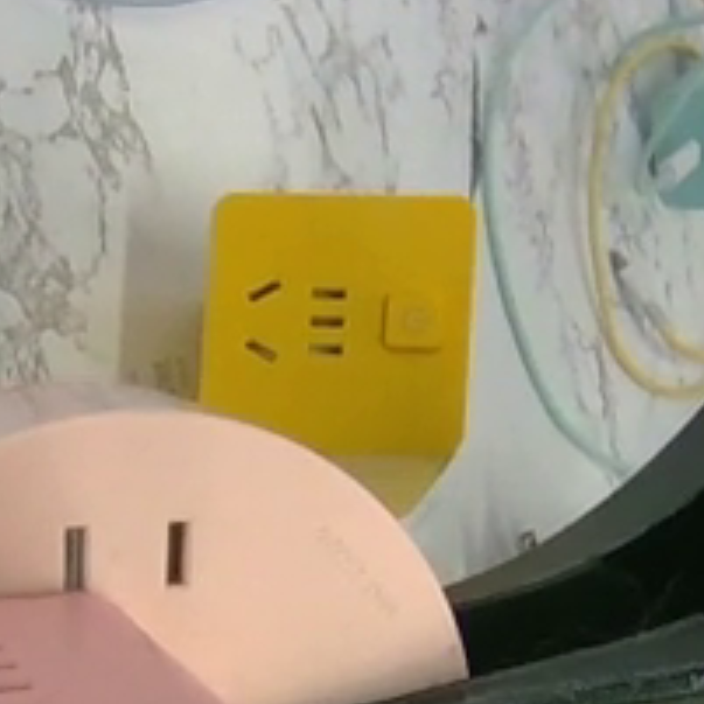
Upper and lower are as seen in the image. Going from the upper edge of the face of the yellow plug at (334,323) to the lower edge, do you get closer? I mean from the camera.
yes
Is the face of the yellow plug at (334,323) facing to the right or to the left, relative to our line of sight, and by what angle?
right by 5°
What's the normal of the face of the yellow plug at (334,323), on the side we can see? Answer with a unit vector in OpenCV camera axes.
x=0.10, y=-0.33, z=-0.94
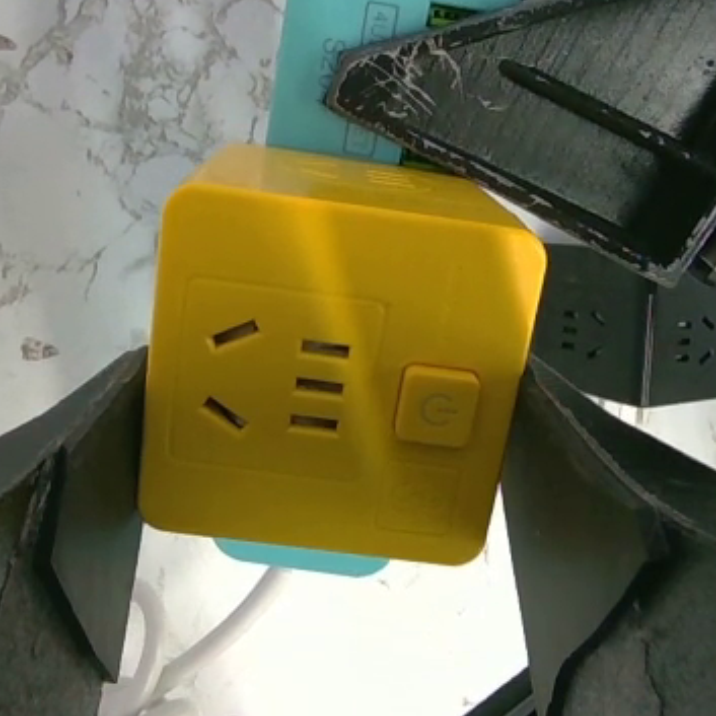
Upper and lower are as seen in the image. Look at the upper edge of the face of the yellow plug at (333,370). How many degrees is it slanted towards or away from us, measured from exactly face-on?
towards by 19°
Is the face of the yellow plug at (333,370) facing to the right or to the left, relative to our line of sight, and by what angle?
0°
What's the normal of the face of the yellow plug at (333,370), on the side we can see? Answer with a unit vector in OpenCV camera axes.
x=0.03, y=0.31, z=-0.95
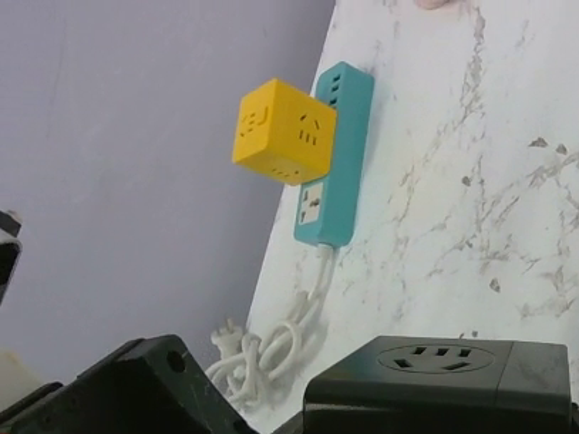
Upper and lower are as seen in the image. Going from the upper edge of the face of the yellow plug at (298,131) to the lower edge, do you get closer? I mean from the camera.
yes
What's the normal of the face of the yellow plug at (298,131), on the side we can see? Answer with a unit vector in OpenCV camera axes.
x=0.53, y=-0.16, z=-0.84
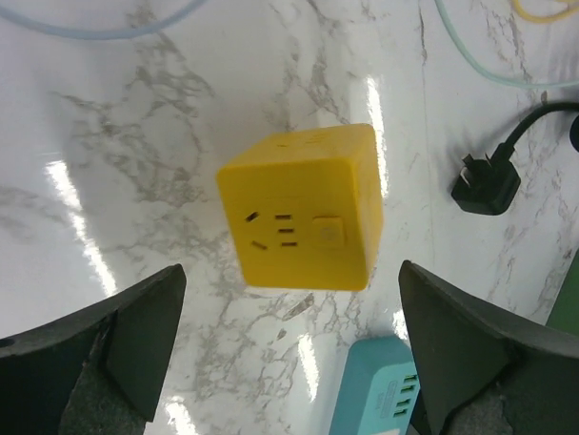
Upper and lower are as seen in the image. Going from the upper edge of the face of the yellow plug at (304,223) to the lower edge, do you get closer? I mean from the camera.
no
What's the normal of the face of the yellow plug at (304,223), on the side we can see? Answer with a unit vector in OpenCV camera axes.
x=-0.34, y=0.42, z=-0.84
